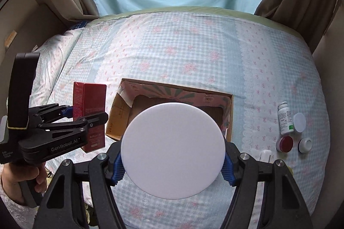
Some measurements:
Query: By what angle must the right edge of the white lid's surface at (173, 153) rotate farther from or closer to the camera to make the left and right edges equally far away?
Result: 0°
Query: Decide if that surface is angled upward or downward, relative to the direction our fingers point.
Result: up
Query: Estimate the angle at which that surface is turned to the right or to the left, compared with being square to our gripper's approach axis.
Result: 1° left
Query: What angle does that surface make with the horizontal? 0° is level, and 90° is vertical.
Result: 11°
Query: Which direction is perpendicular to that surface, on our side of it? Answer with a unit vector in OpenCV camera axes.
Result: [-0.01, -0.11, -0.99]
